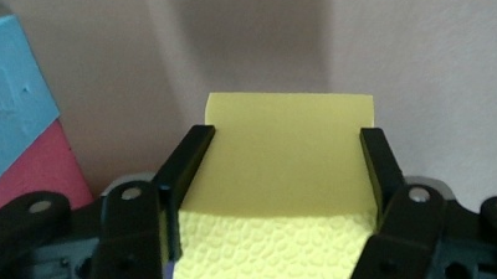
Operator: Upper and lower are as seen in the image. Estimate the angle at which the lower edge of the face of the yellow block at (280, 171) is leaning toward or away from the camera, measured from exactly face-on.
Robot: toward by 46°
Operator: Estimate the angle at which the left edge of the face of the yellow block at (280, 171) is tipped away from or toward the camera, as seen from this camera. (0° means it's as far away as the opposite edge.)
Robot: away by 2°
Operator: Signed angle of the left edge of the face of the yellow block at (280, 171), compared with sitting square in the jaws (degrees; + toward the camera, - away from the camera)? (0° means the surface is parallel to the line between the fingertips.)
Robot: 2
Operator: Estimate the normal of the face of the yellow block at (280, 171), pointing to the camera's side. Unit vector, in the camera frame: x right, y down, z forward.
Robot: (-0.05, -0.76, -0.65)
